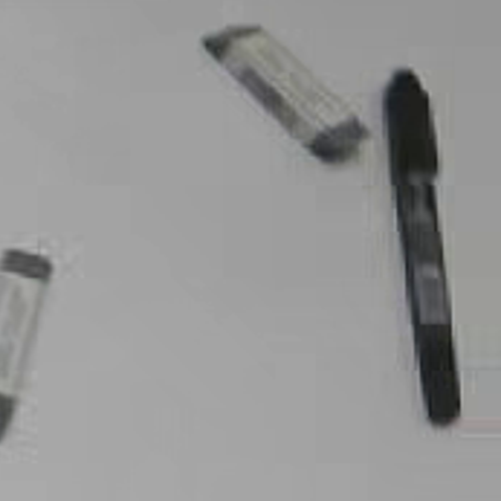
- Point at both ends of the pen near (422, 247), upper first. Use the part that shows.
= (402, 70) and (442, 424)
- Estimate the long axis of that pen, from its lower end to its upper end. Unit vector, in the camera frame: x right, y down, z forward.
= x=-0.04, y=-0.78, z=0.62
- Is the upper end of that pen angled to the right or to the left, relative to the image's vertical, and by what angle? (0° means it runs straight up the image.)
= 6° left.
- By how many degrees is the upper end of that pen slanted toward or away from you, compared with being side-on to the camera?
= 39° away.
